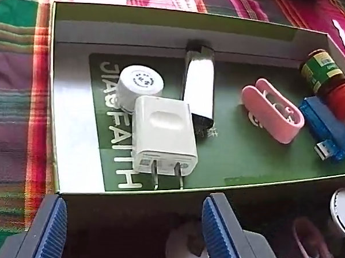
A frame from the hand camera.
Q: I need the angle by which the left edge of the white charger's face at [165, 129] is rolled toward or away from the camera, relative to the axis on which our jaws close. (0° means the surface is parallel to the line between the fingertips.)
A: toward the camera by 11 degrees
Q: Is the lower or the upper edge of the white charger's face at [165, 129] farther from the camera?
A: the upper edge
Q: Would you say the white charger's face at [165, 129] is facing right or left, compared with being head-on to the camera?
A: right
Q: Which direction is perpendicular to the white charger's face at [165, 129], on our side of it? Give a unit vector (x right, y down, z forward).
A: x=0.29, y=-0.62, z=-0.73
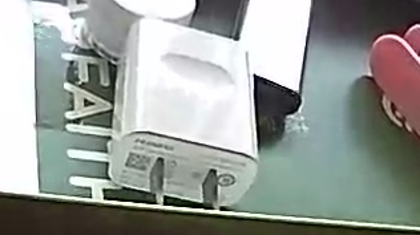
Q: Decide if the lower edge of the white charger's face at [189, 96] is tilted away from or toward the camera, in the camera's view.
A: toward the camera
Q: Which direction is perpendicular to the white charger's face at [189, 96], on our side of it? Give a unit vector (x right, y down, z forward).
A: x=0.35, y=-0.65, z=-0.67
